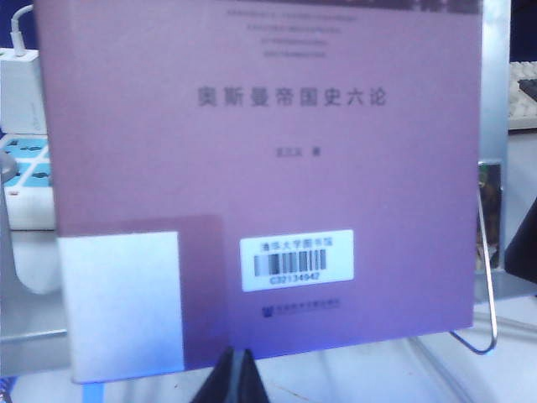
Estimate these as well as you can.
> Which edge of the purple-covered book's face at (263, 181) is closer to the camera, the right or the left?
Left.
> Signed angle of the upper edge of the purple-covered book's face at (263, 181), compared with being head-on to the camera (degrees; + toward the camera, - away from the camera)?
4
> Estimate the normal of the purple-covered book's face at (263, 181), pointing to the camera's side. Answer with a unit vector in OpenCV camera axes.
(0.23, 0.12, -0.97)
